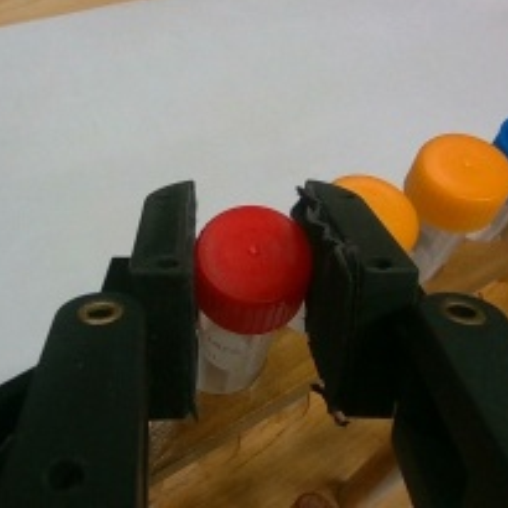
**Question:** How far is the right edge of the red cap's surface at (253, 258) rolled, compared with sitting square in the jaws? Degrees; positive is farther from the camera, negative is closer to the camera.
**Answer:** 3

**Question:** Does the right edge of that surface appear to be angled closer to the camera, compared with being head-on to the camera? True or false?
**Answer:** false

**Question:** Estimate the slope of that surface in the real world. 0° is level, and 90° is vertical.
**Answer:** 4 deg

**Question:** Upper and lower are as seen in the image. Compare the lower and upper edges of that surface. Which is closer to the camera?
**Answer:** the lower edge

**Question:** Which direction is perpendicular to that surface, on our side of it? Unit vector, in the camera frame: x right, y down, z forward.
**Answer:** (0.14, -0.55, -0.83)

